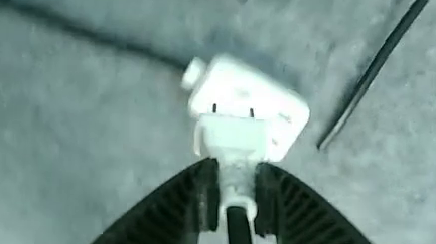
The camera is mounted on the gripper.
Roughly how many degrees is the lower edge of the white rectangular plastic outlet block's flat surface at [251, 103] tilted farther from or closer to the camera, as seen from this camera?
farther by 12°
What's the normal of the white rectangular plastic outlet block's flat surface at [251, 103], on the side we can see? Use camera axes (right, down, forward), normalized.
x=-0.06, y=0.24, z=-0.97
